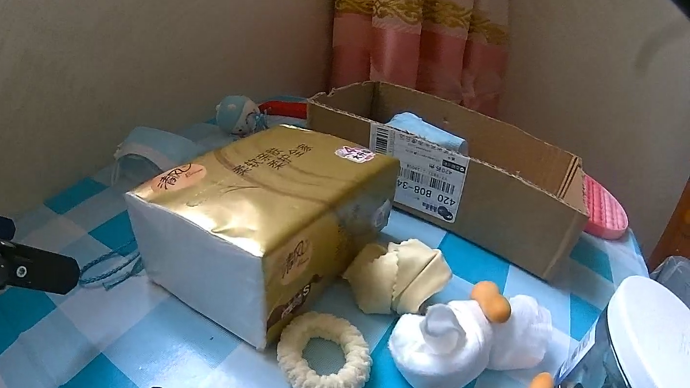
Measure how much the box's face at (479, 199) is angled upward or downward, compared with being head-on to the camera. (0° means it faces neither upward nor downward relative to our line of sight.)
downward by 24°
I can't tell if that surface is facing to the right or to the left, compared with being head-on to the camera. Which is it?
to the left
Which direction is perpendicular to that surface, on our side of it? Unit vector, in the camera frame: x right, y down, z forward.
[-0.49, 0.41, -0.77]
